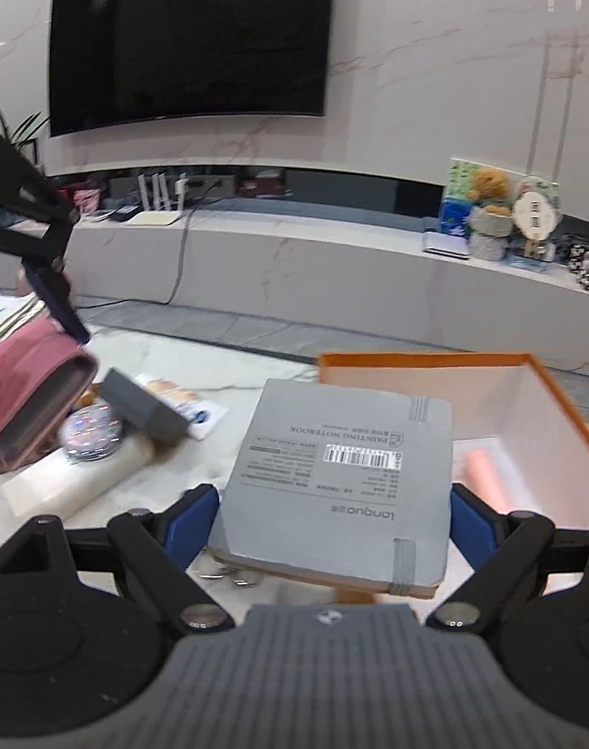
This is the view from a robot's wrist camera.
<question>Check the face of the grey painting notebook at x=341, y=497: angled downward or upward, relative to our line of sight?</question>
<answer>up</answer>
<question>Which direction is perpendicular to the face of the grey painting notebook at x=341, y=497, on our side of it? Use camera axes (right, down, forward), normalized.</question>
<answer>x=-0.12, y=-0.65, z=-0.75</answer>
